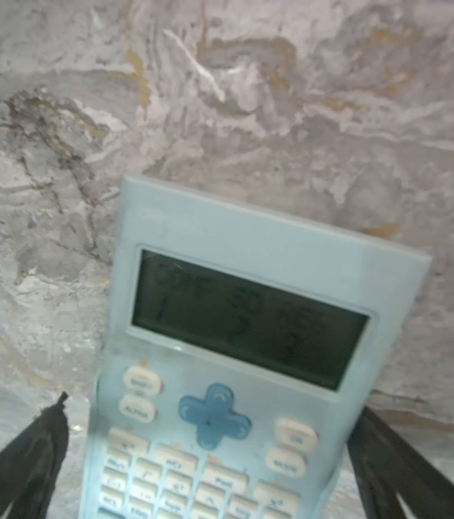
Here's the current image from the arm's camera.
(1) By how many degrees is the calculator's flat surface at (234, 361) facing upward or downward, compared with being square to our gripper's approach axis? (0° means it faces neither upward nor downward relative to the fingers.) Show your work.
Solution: Normal (right, down, forward): x=-0.11, y=0.26, z=-0.96
Fingers: x=-0.08, y=-0.47, z=0.88
Result: up by 13 degrees
